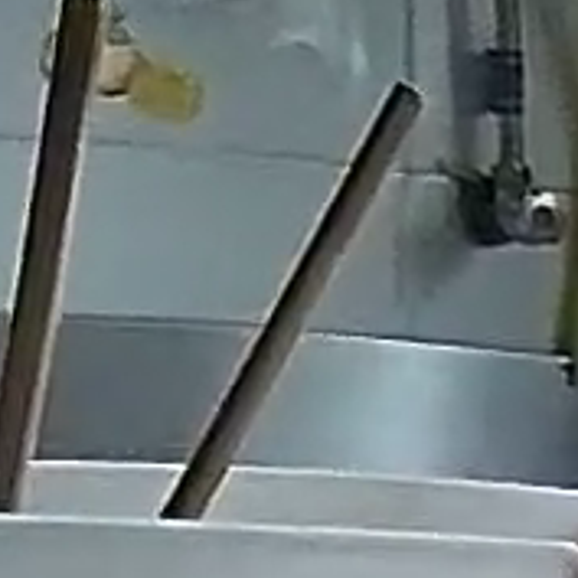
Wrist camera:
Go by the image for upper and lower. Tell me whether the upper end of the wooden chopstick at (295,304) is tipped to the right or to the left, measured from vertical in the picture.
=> Right
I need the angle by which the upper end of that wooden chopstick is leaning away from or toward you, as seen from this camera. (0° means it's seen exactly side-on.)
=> Away by 7 deg
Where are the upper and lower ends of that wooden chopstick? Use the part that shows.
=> (411,87) and (177,522)
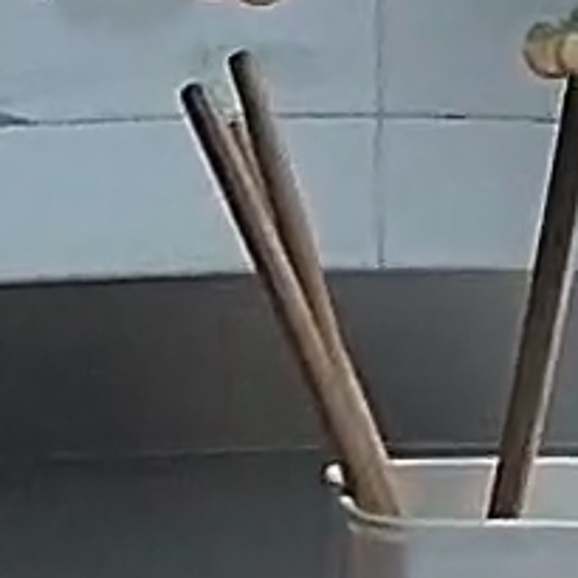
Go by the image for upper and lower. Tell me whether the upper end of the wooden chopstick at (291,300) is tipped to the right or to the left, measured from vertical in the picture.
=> Left
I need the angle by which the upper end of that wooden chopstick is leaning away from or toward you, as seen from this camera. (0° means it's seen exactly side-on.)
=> Away by 1 deg
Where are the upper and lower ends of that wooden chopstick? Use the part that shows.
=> (189,83) and (388,520)
